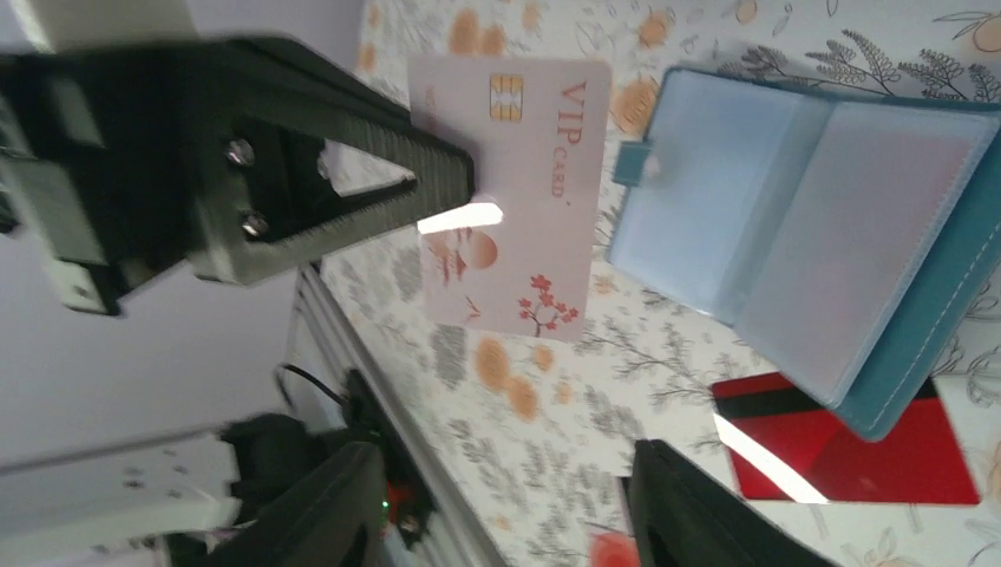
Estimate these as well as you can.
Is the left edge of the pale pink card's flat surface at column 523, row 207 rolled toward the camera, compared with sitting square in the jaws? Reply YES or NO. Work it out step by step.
Normal (right, down, forward): (-0.38, 0.41, -0.83)
Line between the fingertips: (1.00, -0.01, -0.04)
Result: NO

